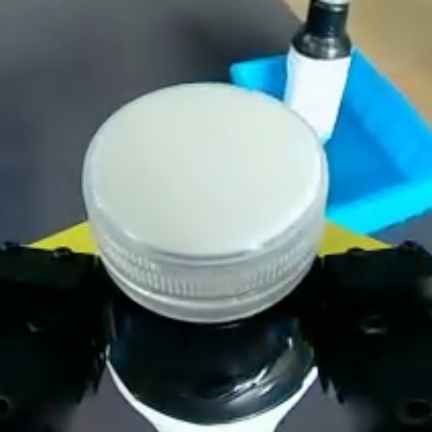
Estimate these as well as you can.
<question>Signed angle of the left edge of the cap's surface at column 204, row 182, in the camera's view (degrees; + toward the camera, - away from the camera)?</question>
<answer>-1</answer>
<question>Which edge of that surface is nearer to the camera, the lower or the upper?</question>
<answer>lower</answer>
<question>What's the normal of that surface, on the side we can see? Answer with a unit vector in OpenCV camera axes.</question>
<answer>(0.00, -0.47, -0.88)</answer>
